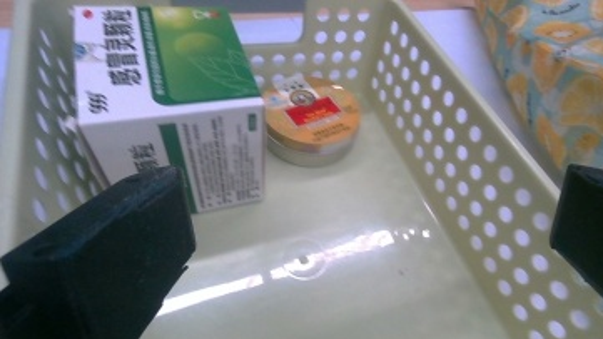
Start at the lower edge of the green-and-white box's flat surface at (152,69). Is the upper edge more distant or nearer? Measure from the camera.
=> More distant.
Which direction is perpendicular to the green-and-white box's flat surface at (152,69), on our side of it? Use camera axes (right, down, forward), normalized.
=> [0.10, -0.63, -0.77]
